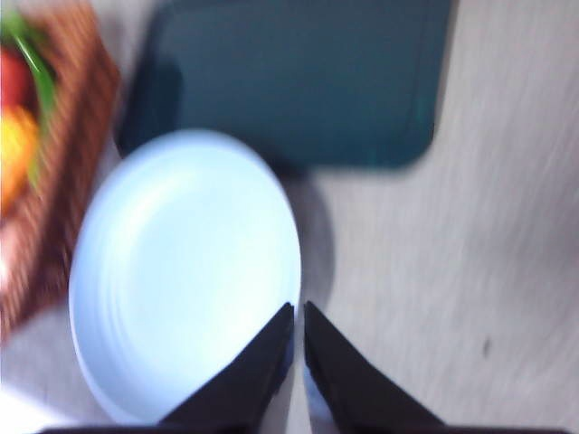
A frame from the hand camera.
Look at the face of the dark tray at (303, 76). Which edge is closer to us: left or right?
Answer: Right.
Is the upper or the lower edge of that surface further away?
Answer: Upper.
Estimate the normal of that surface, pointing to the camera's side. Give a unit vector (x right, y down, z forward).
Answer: (-0.48, -0.21, -0.85)
